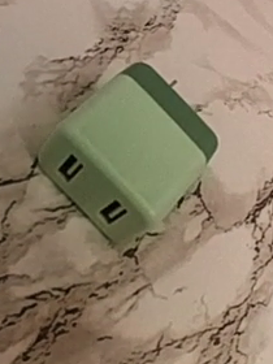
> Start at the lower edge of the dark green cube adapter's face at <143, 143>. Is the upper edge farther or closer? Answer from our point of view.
Farther.
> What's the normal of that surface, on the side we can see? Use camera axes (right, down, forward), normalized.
(0.48, -0.34, -0.81)
